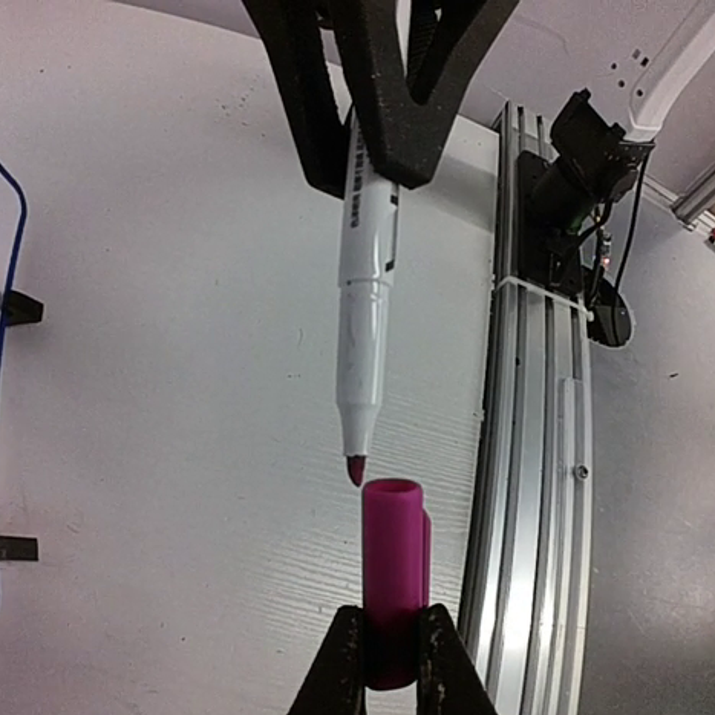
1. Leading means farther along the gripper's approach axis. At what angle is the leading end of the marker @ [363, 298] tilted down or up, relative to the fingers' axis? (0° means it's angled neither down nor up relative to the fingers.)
Up by 59 degrees
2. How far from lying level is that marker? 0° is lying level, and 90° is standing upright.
22 degrees
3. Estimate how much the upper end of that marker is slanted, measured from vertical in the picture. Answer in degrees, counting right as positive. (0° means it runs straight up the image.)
2
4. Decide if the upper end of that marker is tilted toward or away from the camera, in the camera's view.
Away from the camera
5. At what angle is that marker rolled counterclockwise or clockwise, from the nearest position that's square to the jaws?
Clockwise by 2 degrees
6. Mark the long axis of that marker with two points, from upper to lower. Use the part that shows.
[371, 111] and [358, 486]
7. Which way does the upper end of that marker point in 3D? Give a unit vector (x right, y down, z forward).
[0.03, -0.99, 0.10]
